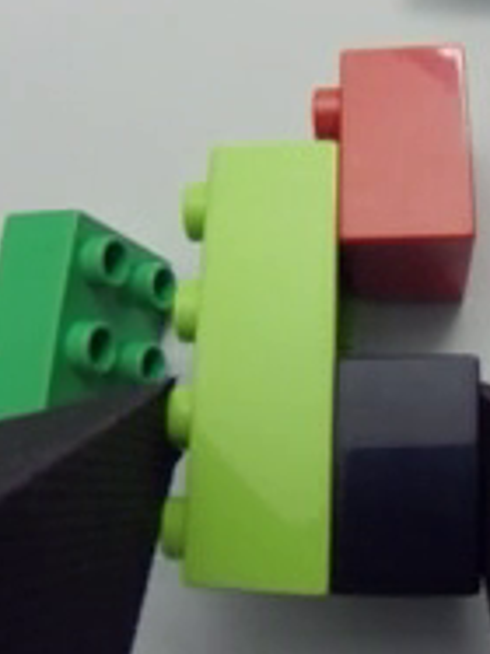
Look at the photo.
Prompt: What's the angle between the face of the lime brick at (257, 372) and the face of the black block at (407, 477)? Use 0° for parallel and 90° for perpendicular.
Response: 5°.

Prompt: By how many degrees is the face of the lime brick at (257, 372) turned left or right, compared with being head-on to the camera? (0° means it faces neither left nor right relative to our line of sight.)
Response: Left by 14°.

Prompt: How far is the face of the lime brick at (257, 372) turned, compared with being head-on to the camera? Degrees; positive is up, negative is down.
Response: 12

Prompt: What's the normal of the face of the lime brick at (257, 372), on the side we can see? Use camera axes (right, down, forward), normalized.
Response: [-0.24, -0.26, -0.93]

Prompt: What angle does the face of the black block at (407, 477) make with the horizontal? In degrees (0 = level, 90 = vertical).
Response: 18°.

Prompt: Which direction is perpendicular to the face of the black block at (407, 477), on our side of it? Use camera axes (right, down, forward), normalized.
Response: [-0.19, -0.20, -0.96]

